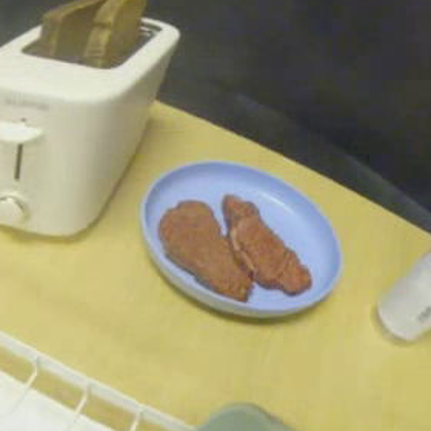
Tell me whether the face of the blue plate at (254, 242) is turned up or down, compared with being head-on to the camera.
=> Up
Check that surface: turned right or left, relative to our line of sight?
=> Right
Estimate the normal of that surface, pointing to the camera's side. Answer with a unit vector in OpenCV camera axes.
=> (0.30, -0.74, -0.60)
